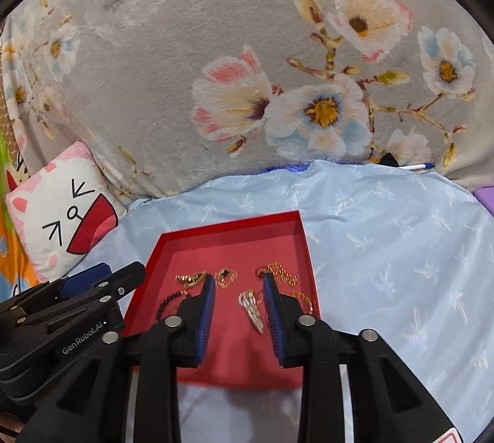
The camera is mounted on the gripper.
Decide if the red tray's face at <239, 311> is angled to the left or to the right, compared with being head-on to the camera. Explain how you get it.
Normal (right, down, forward): x=-0.24, y=-0.76, z=-0.61
Result: to the left
